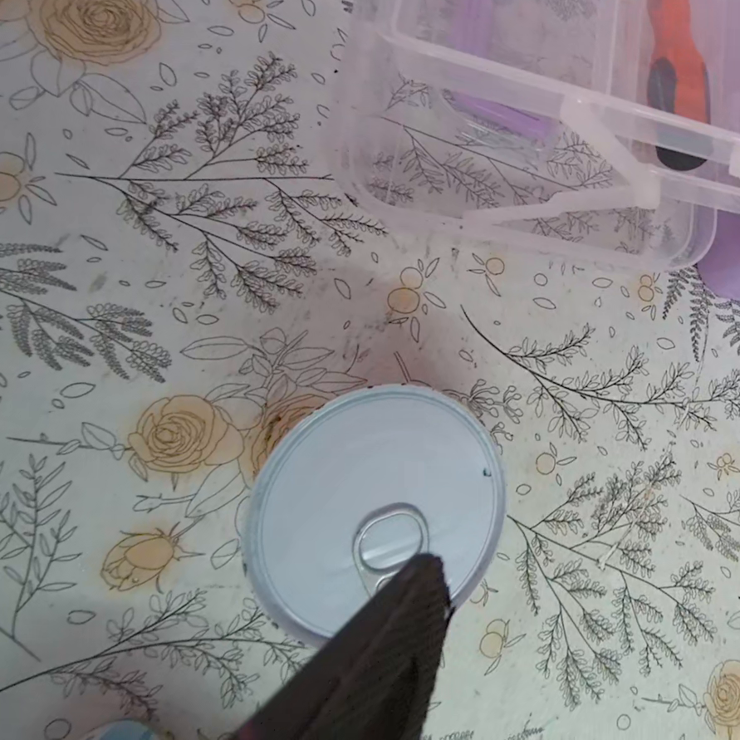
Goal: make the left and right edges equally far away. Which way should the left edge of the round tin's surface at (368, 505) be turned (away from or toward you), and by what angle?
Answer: Turn it 2° toward me
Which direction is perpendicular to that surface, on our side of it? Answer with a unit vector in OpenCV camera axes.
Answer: (-0.05, -0.06, -1.00)
